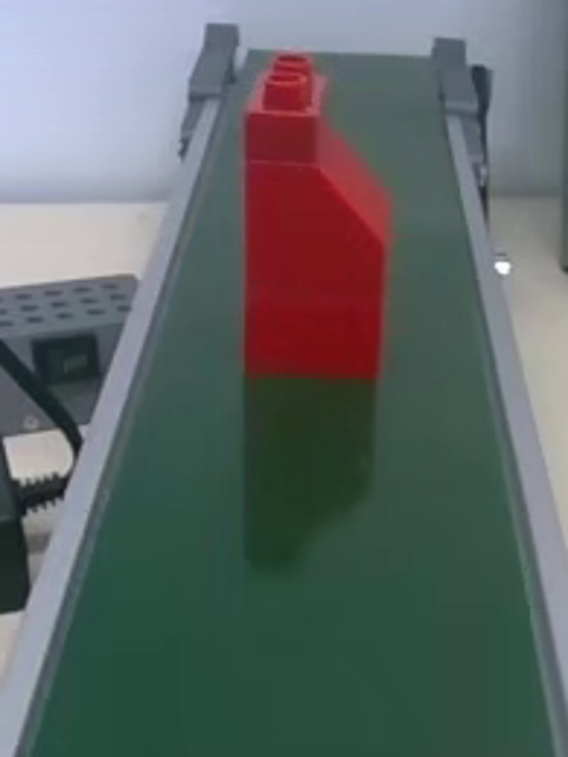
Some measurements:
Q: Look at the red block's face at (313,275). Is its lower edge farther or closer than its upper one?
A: Farther.
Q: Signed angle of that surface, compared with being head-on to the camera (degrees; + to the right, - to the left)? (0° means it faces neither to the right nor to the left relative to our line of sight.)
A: -5
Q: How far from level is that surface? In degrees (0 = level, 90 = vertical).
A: 86°.
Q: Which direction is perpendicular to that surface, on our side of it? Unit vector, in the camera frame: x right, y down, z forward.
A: x=-0.10, y=0.38, z=-0.92
